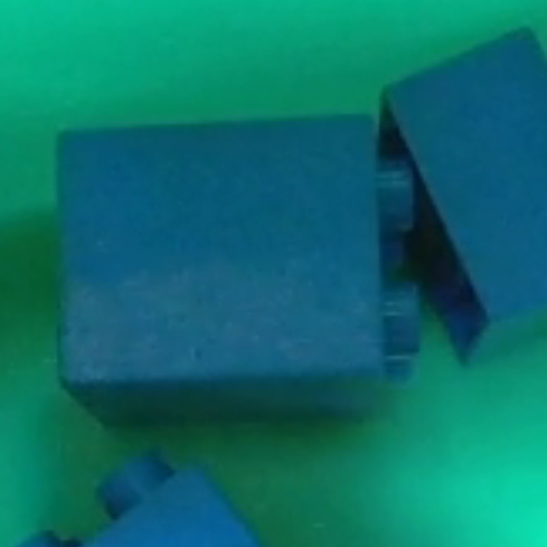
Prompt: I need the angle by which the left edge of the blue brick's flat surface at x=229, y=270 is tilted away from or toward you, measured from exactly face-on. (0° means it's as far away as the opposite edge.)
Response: 4° away.

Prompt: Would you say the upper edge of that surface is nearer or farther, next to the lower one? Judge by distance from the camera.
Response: Farther.

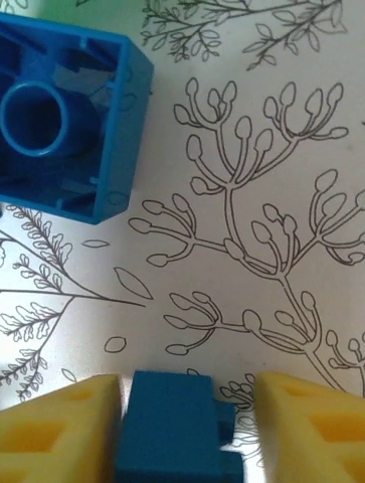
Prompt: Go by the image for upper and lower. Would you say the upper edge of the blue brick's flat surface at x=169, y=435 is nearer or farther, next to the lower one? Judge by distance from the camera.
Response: Farther.

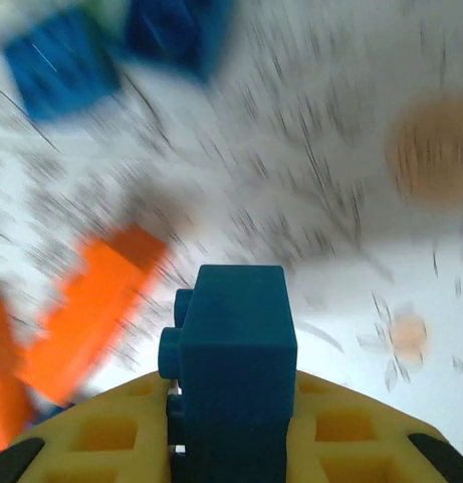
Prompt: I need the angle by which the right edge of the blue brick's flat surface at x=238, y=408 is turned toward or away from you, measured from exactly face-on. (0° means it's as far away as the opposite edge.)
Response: 1° toward.

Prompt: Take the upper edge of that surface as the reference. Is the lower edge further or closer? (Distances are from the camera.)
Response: Further.

